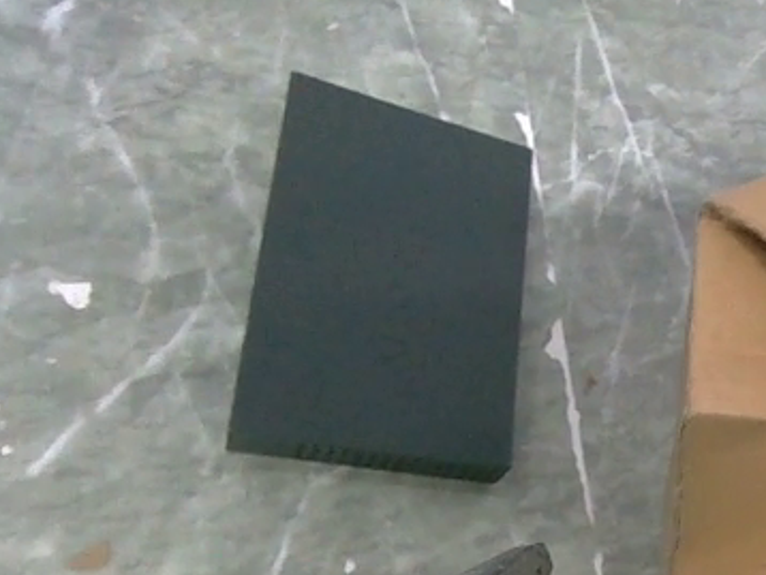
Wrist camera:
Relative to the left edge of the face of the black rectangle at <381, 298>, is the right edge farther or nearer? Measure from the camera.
Farther.
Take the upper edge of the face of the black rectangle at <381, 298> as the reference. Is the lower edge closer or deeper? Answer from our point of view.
Closer.
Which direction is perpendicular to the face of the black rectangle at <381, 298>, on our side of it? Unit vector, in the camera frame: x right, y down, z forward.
[0.18, -0.42, -0.89]
